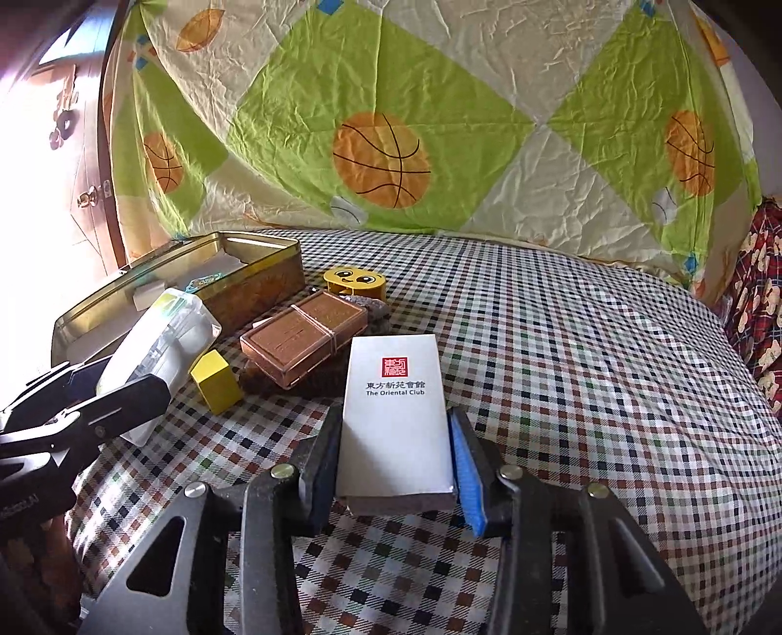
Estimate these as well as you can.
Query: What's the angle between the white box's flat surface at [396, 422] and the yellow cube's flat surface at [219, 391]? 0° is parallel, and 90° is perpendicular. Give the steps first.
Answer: Normal (right, down, forward): [-0.07, -0.77, -0.63]
Other normal: [0.75, 0.26, -0.61]
Result: 82 deg
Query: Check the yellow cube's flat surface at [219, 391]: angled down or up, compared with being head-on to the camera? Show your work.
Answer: Normal (right, down, forward): [0.75, 0.26, -0.61]
Result: down
